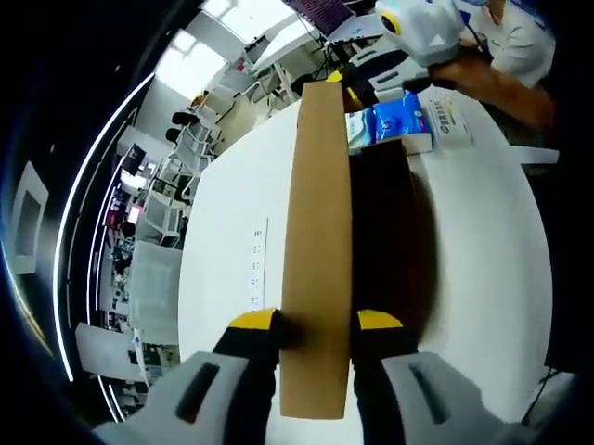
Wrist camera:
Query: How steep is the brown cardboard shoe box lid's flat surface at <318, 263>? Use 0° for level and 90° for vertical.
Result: 27 degrees
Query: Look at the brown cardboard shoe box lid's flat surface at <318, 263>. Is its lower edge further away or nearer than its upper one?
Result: nearer
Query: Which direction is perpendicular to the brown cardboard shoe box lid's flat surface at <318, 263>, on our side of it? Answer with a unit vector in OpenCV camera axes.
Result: (-0.19, -0.35, -0.92)
